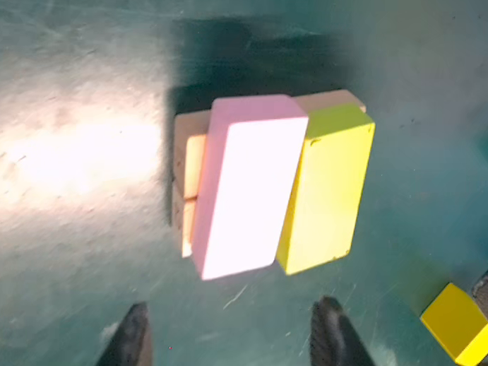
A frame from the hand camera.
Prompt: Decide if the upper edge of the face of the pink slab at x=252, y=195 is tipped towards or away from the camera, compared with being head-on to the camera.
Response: Towards.

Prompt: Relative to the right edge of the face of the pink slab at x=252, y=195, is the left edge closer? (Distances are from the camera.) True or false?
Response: True.

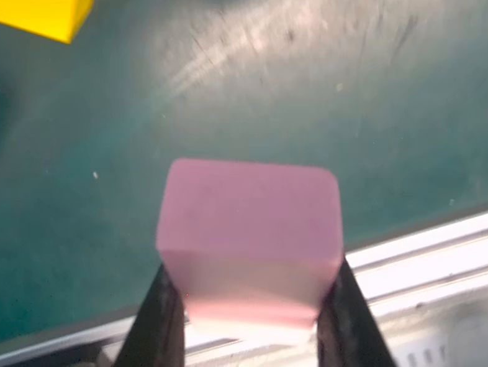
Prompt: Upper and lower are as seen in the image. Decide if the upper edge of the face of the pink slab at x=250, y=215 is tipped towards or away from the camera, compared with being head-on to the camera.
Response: Away.

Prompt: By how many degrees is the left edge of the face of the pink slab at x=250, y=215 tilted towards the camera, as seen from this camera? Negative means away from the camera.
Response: 1

